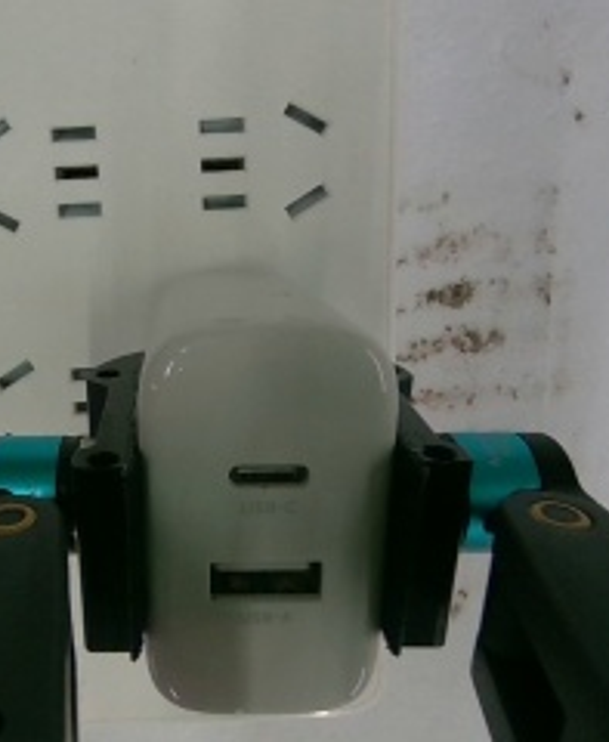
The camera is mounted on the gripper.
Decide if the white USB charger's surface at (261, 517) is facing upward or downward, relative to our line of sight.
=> down
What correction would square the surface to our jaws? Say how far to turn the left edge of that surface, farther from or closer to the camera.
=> 0 deg
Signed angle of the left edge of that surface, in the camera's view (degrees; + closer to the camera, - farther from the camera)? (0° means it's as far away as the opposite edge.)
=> 8
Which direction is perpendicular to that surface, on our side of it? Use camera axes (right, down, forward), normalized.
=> [0.19, 0.24, -0.95]
